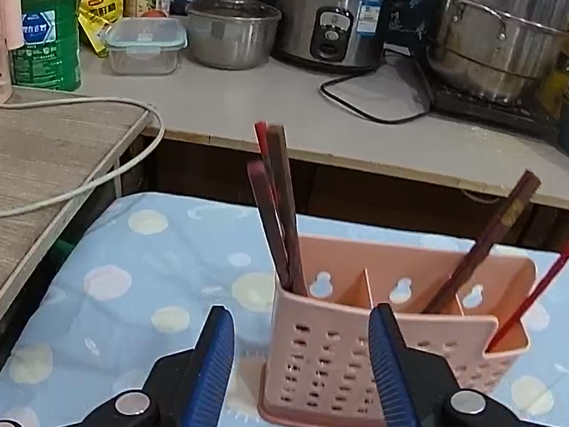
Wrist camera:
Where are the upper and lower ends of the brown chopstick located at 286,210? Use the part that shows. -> 273,124 and 300,296
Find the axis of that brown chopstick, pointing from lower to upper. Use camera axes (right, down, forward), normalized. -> (-0.12, -0.78, -0.61)
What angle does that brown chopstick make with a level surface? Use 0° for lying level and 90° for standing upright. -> 76°.
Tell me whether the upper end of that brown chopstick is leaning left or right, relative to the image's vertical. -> Left.
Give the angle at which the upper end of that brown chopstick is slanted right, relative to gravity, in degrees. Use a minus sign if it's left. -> -13
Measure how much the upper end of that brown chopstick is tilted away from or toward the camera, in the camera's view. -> 39° toward the camera.
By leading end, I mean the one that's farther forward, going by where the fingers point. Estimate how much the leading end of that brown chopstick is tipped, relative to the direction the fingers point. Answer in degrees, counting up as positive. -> -69
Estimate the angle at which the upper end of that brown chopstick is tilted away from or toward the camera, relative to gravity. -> 3° toward the camera.
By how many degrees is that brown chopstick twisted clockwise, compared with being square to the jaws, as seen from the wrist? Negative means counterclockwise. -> -7
